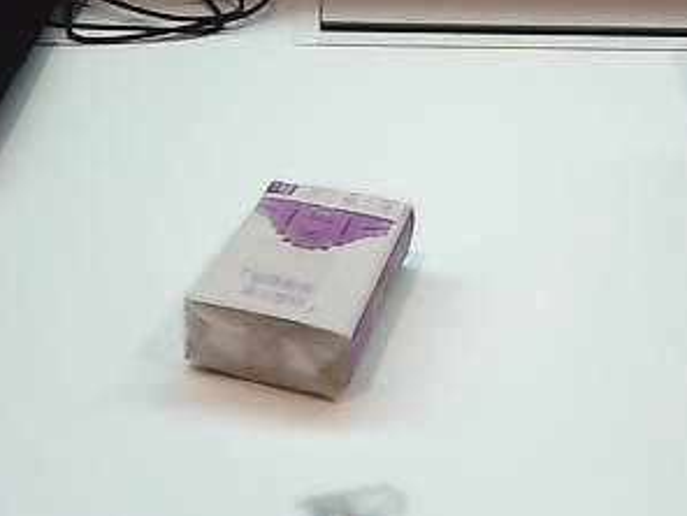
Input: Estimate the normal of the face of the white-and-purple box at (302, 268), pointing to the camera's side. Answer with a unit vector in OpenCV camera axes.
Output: [-0.05, -0.76, -0.65]
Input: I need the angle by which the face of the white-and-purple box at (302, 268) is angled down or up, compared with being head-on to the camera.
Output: 49 degrees up.
